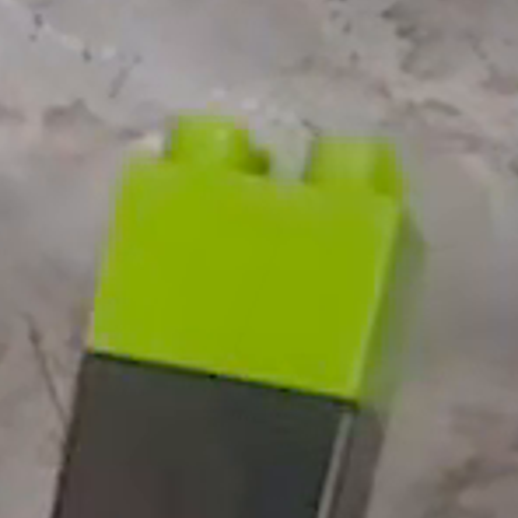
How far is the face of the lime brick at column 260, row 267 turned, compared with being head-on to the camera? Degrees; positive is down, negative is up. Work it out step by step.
Normal (right, down, forward): x=-0.03, y=-0.39, z=-0.92
Result: -23
